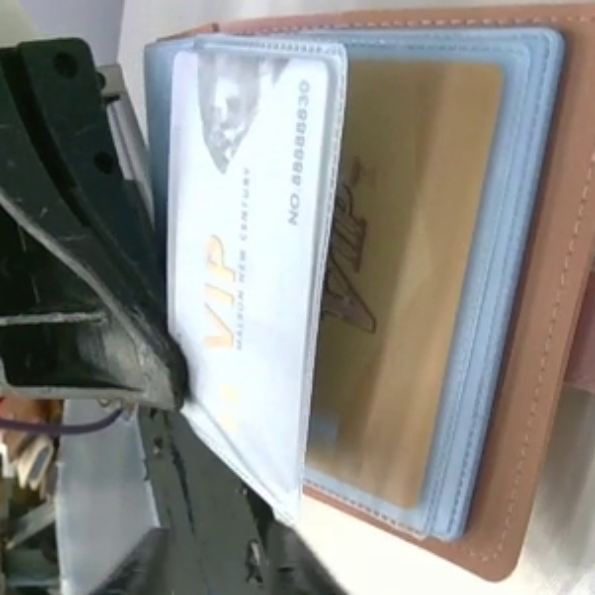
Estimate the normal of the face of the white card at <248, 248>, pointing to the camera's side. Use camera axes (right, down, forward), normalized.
[-0.80, 0.11, -0.59]
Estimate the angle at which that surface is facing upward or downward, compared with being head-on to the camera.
down by 8°
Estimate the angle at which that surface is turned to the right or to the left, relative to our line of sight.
left by 57°
